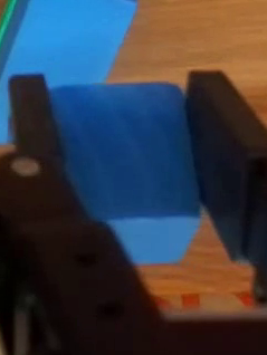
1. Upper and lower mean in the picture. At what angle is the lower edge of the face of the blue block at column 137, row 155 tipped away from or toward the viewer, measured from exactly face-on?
toward by 39 deg
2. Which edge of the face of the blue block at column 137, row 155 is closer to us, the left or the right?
left
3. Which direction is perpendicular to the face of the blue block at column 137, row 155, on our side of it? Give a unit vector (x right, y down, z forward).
x=0.12, y=-0.61, z=-0.78
